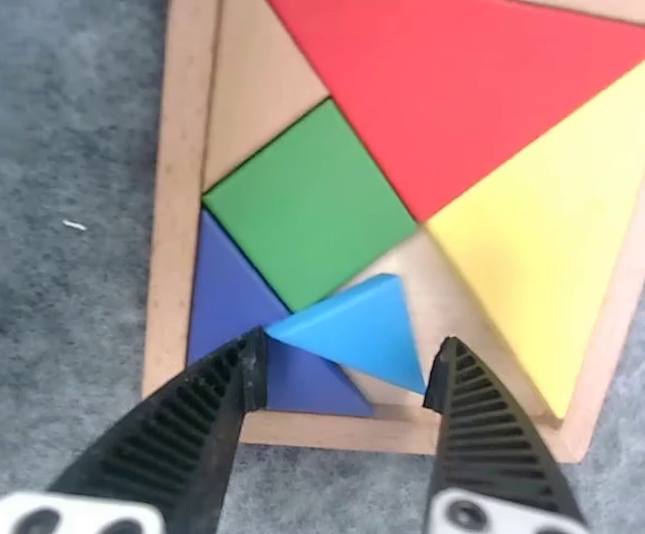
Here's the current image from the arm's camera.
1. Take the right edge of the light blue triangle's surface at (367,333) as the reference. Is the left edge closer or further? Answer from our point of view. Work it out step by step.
Normal (right, down, forward): [0.22, 0.24, -0.95]
Result: closer
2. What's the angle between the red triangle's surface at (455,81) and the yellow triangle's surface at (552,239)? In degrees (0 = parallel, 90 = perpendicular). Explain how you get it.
Normal (right, down, forward): [0.14, 0.23, -0.96]
Other normal: [0.13, 0.23, -0.96]
Result: 0 degrees
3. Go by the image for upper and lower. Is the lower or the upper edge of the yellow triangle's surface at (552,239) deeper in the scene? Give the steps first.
Normal (right, down, forward): [0.13, 0.23, -0.96]
Result: lower
